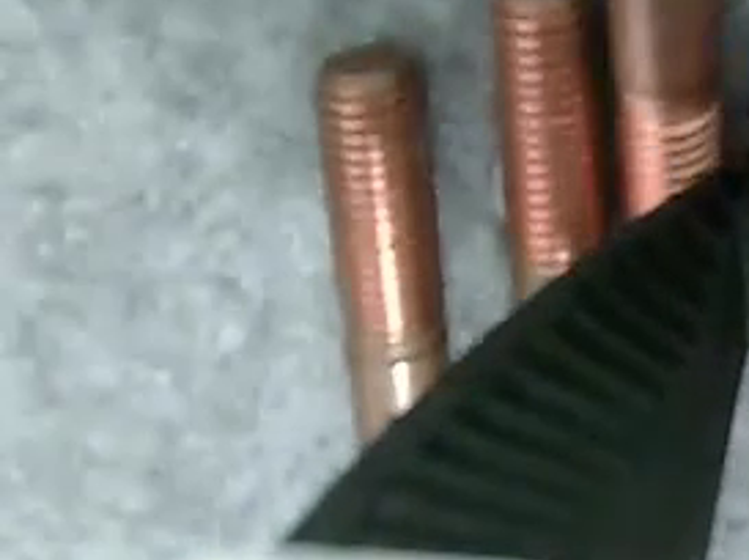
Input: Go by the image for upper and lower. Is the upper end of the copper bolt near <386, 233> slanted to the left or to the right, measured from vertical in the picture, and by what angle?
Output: 7 degrees left
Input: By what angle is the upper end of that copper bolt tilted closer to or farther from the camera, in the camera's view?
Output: 28 degrees closer
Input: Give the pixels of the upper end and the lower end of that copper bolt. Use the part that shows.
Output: <364, 45> and <409, 430>
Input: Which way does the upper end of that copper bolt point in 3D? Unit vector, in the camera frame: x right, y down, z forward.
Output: (-0.14, -0.86, -0.50)
